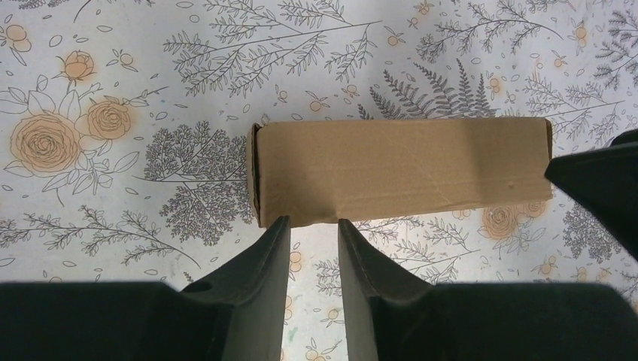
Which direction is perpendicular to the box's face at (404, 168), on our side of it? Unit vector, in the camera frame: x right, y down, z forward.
x=0.25, y=-0.05, z=-0.97
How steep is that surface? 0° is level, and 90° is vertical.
4 deg
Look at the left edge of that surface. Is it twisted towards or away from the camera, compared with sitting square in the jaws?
Towards
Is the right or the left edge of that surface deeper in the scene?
Right
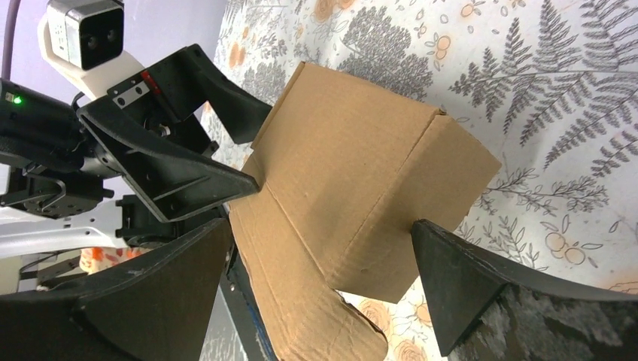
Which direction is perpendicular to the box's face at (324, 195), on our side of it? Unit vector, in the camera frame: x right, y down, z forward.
x=-0.77, y=-0.36, z=-0.53
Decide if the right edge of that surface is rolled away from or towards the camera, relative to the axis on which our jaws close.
Towards
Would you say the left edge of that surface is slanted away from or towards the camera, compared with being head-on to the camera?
Away
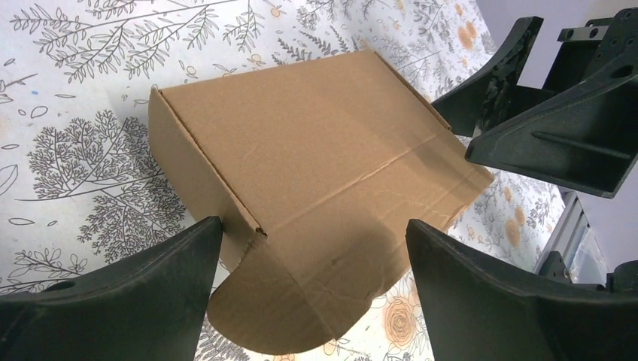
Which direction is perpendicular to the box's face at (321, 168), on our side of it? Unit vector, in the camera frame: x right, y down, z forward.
x=0.39, y=-0.53, z=-0.75
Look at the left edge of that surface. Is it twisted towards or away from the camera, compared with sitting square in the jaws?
Towards
